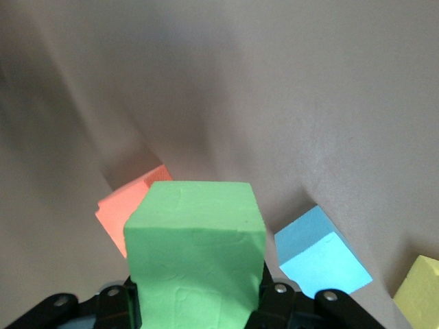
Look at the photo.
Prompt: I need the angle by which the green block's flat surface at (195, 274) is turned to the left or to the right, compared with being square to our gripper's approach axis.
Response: left by 2°

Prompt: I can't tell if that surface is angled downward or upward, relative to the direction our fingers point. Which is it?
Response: down

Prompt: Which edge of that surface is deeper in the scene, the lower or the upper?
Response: lower

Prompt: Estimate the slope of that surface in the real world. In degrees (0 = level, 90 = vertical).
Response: 6°

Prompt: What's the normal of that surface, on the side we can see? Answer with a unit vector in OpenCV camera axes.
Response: (-0.03, 0.28, -0.96)

